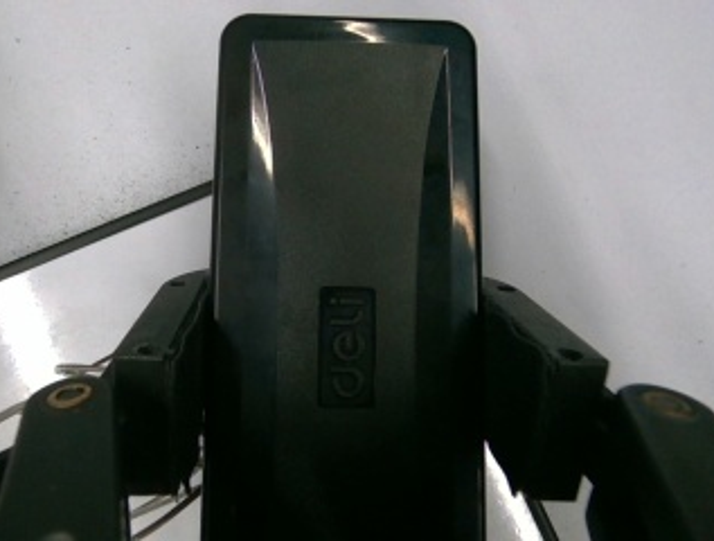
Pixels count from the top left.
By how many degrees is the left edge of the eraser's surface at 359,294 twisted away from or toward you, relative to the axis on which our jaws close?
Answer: 0 deg
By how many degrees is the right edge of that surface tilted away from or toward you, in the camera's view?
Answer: 9 deg away
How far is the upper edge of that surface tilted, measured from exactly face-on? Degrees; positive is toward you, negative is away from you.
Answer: -2
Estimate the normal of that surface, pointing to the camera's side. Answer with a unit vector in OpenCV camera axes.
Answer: x=0.15, y=-0.09, z=-0.98
